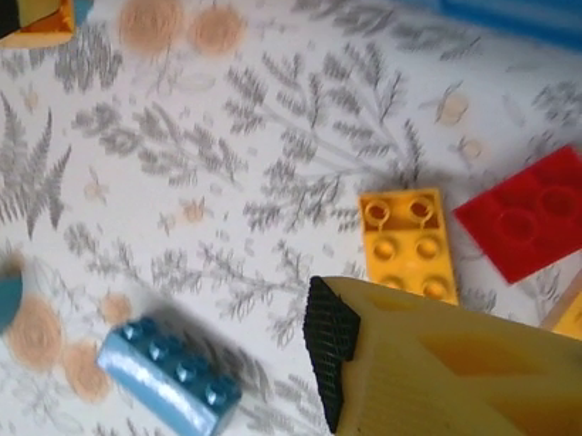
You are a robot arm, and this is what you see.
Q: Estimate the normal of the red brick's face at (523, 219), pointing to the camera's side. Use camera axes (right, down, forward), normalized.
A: (-0.28, -0.05, -0.96)
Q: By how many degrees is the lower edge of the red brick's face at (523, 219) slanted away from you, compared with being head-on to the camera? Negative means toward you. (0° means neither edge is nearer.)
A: -4
